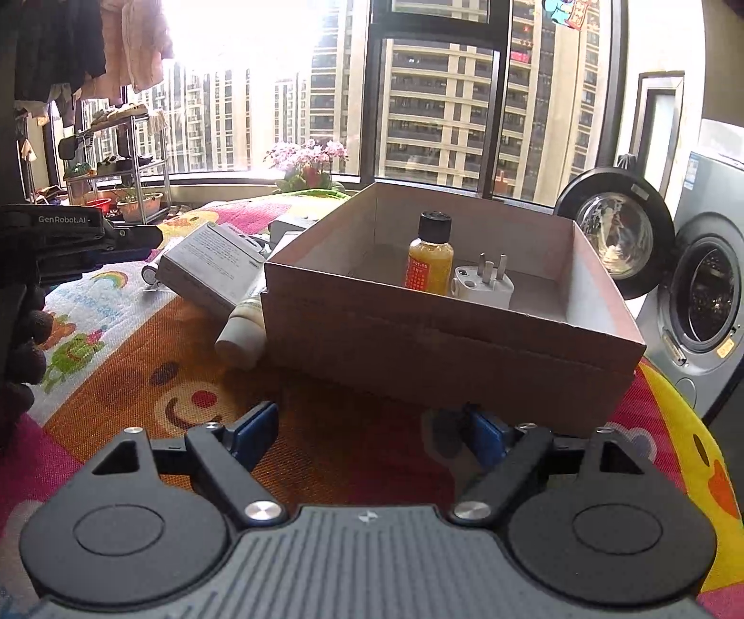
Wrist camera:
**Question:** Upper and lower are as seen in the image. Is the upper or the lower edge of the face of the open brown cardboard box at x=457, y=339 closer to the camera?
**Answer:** upper

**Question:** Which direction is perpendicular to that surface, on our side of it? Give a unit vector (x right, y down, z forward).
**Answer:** (-0.32, 0.47, -0.82)

